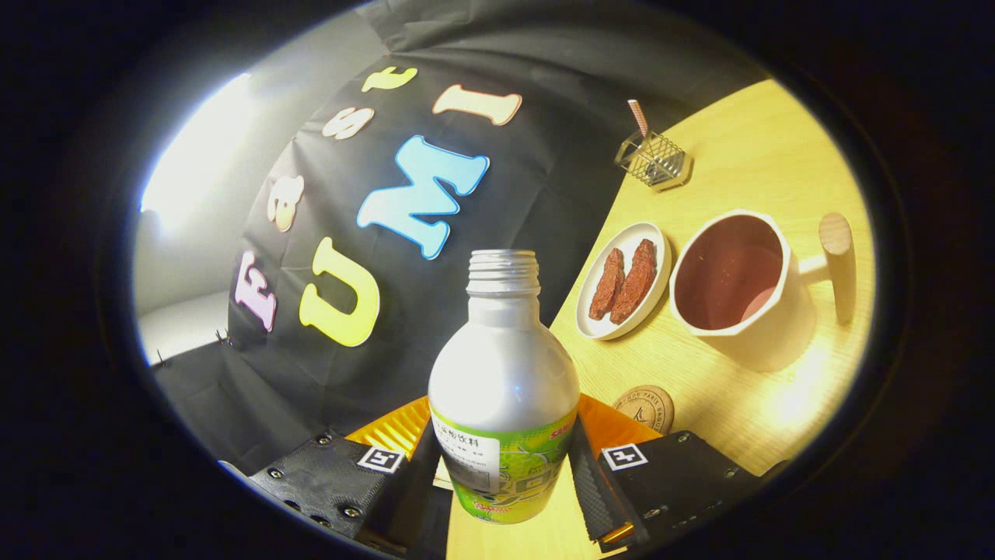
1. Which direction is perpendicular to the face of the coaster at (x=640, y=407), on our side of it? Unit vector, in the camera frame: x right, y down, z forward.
(-0.85, -0.53, -0.05)
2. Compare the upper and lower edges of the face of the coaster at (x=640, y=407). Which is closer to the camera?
The lower edge
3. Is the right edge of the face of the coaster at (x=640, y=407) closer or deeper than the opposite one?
Closer
